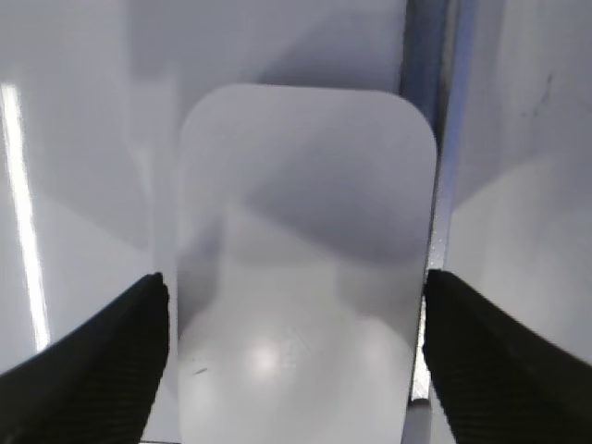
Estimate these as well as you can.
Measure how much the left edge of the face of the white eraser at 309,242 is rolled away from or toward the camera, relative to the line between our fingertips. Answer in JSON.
{"direction": "away", "degrees": 4}
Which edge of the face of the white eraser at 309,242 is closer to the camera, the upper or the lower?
Upper
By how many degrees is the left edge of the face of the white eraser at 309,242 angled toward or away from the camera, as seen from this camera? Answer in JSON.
{"direction": "away", "degrees": 1}
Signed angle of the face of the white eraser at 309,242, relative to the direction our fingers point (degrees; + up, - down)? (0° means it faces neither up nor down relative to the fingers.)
13
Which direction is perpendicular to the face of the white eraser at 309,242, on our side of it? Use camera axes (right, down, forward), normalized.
(-0.04, 0.23, -0.97)
